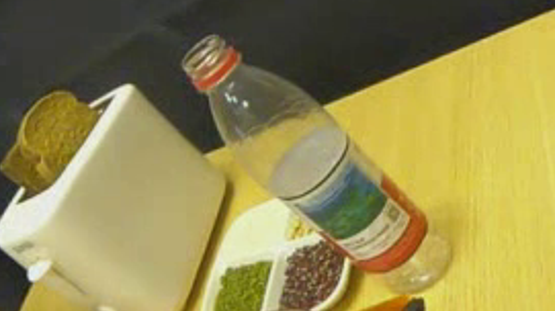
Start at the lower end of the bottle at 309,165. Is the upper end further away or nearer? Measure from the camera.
Nearer.
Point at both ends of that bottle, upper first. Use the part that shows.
198,41 and 433,281
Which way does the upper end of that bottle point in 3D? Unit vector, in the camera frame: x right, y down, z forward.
(-0.62, -0.71, -0.33)
